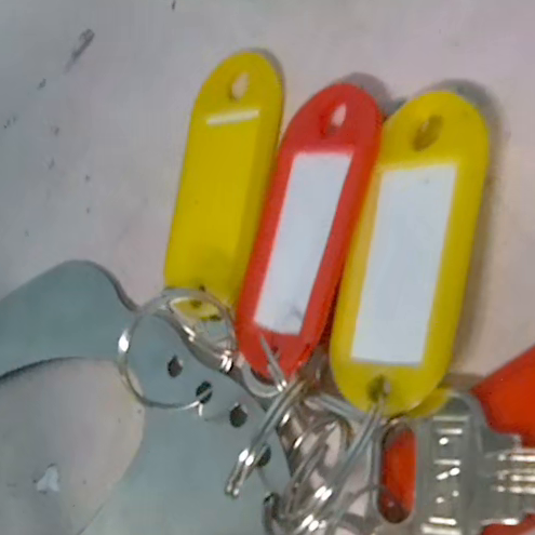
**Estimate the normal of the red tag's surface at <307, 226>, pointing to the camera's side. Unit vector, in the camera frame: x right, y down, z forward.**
(-0.65, -0.30, -0.70)

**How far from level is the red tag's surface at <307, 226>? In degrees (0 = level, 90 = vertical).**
7°

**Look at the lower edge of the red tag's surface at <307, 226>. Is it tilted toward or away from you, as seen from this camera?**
Toward

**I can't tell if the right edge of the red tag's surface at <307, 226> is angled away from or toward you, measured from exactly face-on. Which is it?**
Toward

